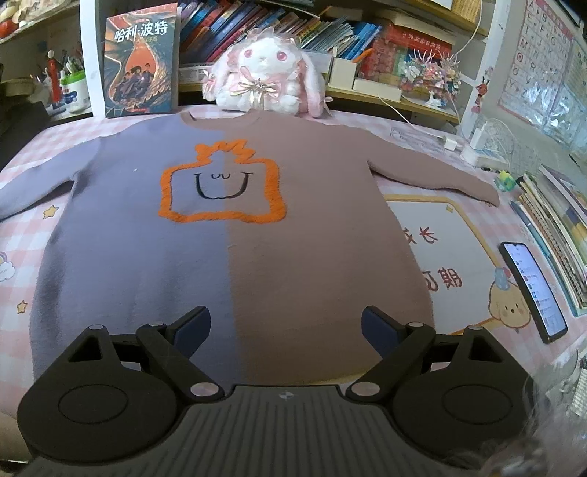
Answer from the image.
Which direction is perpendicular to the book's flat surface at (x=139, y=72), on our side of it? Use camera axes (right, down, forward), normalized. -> x=0.01, y=0.56, z=-0.83
